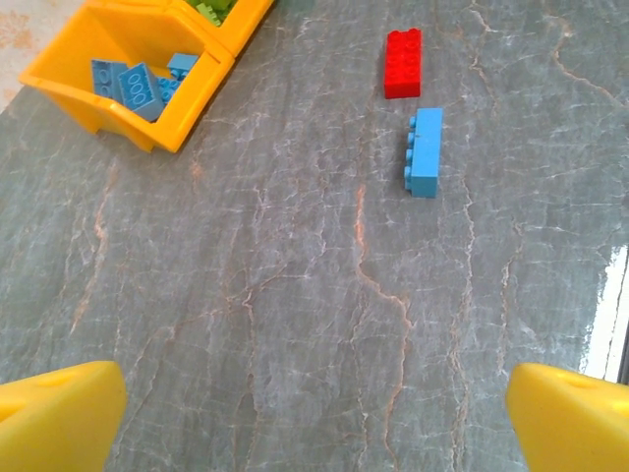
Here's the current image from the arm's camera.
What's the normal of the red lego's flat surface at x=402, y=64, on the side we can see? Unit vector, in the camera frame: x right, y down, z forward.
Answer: (-0.18, -0.38, -0.91)
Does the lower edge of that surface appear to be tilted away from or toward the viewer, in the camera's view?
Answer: Toward the viewer
